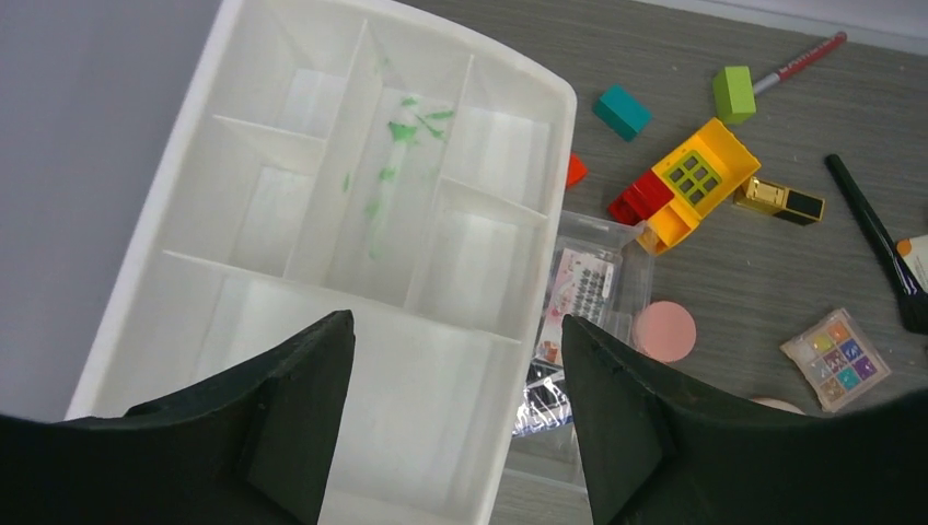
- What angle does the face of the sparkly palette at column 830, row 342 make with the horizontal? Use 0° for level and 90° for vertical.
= 1°
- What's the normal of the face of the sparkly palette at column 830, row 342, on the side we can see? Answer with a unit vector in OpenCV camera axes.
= x=0.02, y=-0.18, z=-0.98
